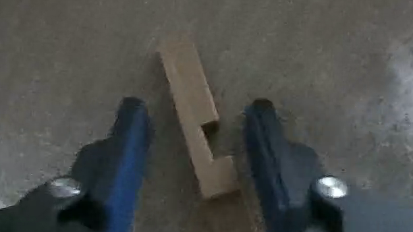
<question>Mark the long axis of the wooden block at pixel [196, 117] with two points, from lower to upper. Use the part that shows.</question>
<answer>[216, 197] and [178, 36]</answer>
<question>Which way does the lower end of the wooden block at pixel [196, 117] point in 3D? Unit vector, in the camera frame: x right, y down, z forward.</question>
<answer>(0.23, 0.94, -0.25)</answer>
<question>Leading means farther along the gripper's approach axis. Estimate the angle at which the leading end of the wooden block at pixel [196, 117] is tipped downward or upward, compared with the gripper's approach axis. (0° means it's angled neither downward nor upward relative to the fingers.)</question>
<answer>44 deg up</answer>
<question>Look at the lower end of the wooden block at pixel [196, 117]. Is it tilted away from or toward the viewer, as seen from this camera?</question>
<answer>toward</answer>
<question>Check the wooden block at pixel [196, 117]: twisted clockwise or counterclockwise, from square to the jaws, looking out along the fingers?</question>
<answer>CCW</answer>
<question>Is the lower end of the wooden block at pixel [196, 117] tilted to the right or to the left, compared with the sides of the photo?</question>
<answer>right</answer>
